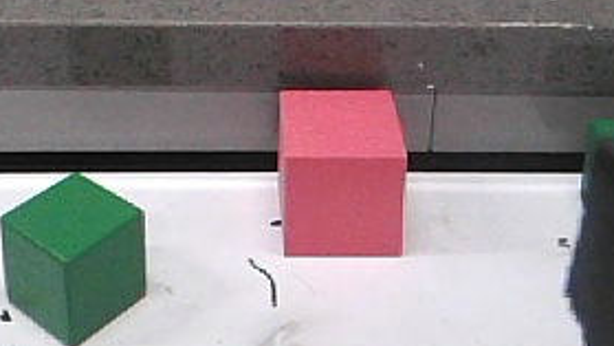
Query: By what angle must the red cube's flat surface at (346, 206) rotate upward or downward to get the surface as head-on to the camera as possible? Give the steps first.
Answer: Normal (right, down, forward): x=0.05, y=0.61, z=-0.79
Result: Turn it upward by 39 deg
